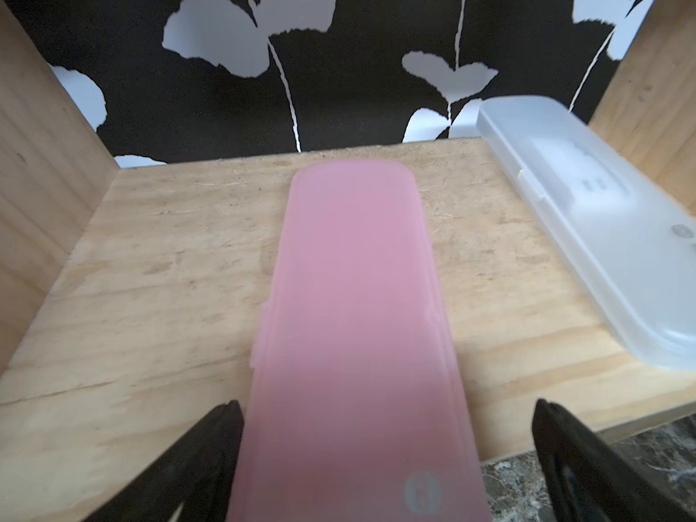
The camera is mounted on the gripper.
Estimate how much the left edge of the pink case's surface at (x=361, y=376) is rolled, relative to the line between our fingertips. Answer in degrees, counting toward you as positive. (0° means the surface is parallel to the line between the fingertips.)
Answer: 3
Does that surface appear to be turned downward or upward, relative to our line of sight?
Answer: Up
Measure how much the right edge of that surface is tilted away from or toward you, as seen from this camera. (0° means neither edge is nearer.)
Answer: Toward by 2 deg
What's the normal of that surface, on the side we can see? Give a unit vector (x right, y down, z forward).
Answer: (-0.05, -0.67, -0.74)
